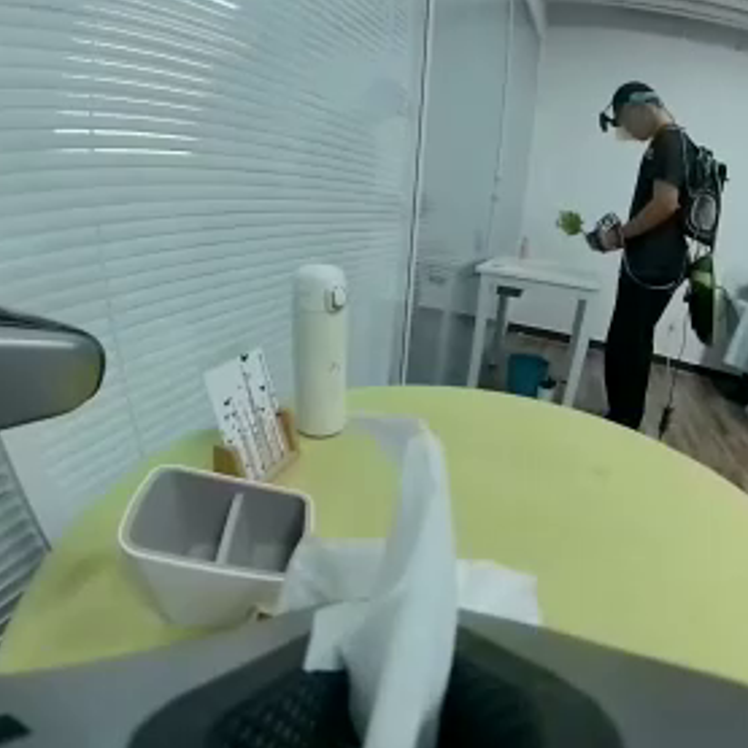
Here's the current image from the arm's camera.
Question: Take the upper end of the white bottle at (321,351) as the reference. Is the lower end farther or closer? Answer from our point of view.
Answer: farther

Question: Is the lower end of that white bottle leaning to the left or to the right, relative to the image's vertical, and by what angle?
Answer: left by 1 deg

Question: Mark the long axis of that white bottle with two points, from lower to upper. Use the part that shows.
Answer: (321,436) and (322,265)

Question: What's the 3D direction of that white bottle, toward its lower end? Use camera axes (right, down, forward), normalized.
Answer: [-0.06, 0.92, 0.39]

